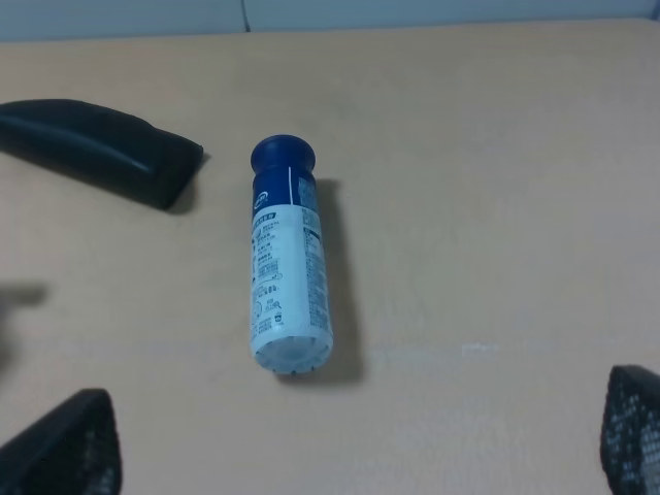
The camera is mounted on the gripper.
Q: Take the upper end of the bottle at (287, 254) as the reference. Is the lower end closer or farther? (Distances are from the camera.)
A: closer
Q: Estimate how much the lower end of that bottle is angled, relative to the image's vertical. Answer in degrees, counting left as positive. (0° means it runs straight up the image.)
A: -3
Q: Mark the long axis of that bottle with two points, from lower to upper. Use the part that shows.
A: (293, 373) and (280, 135)
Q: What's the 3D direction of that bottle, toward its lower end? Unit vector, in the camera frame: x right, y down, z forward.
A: x=0.09, y=0.78, z=-0.62
